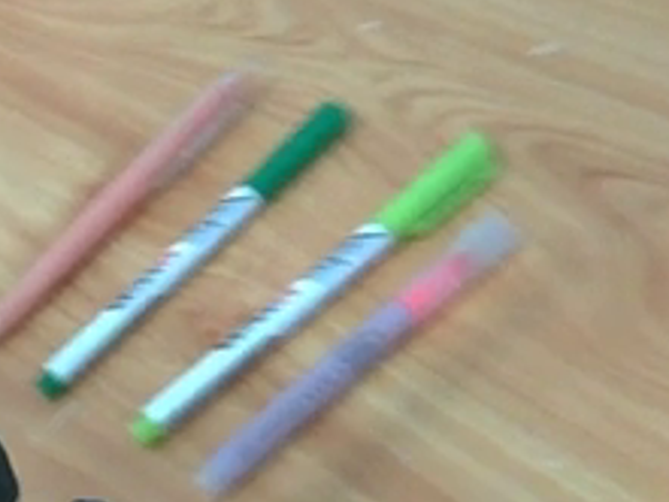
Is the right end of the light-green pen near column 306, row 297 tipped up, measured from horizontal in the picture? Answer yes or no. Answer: Yes.
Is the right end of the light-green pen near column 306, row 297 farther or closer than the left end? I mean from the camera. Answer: Farther.
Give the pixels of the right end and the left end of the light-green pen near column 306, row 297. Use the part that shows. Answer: column 494, row 146 and column 134, row 434
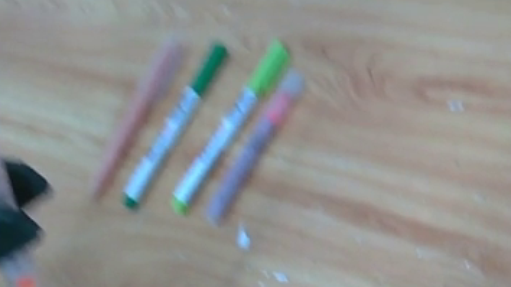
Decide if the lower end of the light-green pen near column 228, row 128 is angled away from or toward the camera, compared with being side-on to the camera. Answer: Toward the camera.
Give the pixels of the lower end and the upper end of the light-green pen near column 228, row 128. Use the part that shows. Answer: column 173, row 209 and column 285, row 46
